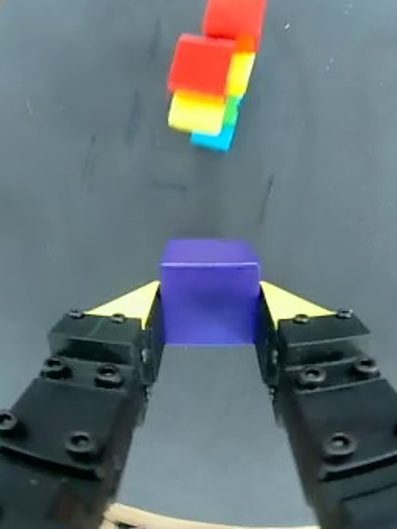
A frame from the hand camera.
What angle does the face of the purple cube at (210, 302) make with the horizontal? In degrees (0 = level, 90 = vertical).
10 deg
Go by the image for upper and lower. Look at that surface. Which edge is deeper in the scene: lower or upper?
The lower edge
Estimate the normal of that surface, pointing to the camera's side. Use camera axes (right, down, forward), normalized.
[-0.01, 0.44, -0.90]
